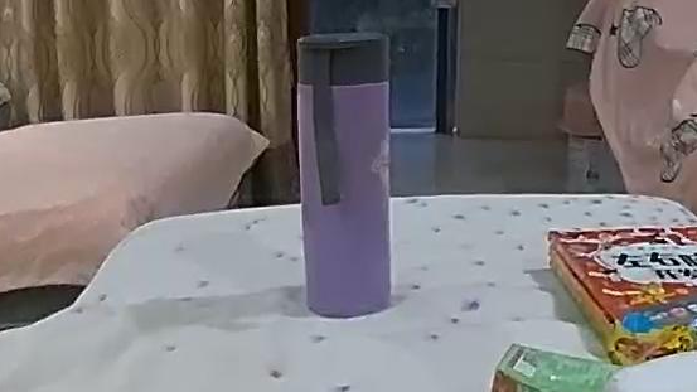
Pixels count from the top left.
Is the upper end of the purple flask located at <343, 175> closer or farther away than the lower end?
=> Closer
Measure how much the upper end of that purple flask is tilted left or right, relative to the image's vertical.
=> Left by 2 deg
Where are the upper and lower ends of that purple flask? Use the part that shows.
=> <341, 33> and <350, 318>
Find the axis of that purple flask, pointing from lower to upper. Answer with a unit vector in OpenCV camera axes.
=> [-0.04, -0.96, -0.27]
